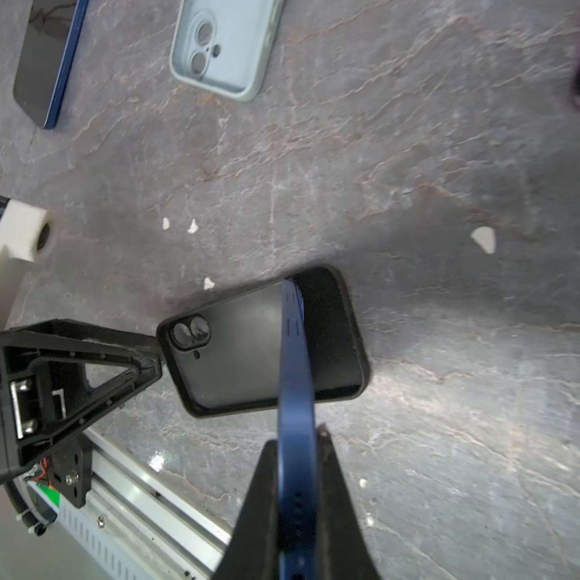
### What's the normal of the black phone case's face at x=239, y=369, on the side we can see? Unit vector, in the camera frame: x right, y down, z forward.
[-0.53, 0.16, -0.83]

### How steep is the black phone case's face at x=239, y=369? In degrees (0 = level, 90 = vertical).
2 deg

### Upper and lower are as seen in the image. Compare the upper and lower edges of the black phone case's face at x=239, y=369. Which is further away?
lower

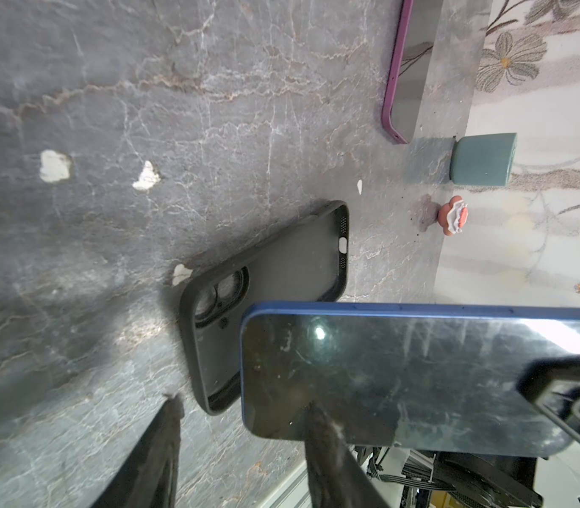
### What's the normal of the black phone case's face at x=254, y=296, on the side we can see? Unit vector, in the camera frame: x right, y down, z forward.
[0.80, 0.18, -0.56]

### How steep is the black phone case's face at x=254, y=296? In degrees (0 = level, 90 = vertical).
1 deg

